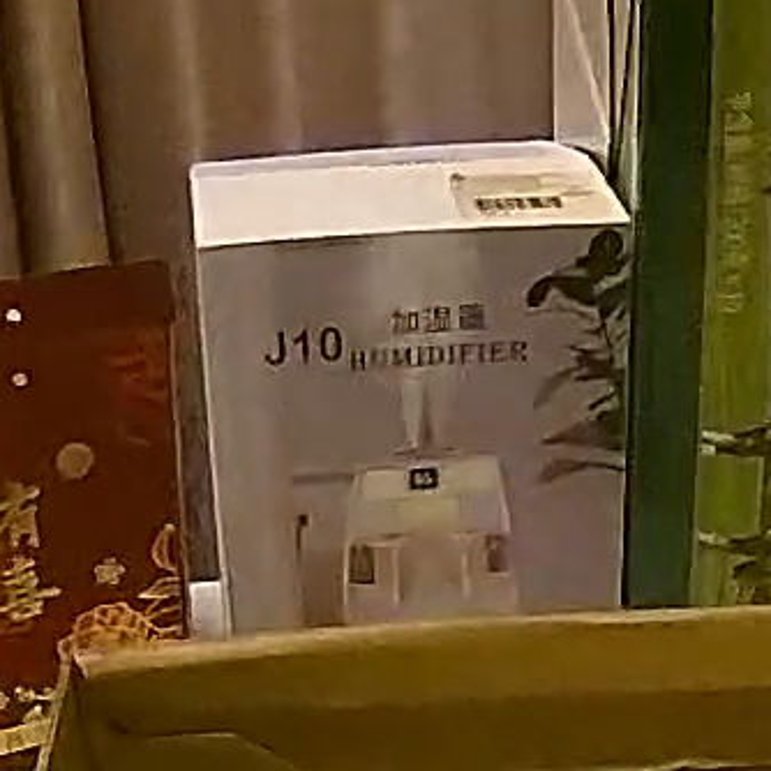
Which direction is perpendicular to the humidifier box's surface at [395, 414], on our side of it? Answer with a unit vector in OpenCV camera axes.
x=0.12, y=0.31, z=-0.94
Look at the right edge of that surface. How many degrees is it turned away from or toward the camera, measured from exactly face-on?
Away from the camera by 8 deg
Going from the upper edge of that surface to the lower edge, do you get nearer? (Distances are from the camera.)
No
